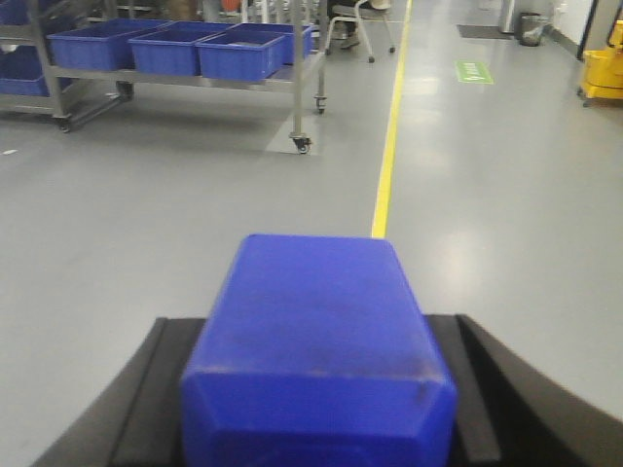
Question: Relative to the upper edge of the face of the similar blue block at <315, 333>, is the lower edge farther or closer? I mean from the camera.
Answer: Closer.

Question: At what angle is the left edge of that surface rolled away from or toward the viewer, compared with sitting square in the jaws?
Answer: Away by 2 degrees.

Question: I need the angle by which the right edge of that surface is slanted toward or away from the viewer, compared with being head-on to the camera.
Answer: Toward by 1 degree.

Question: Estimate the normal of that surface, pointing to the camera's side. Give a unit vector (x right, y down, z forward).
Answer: [-0.01, -0.92, -0.40]

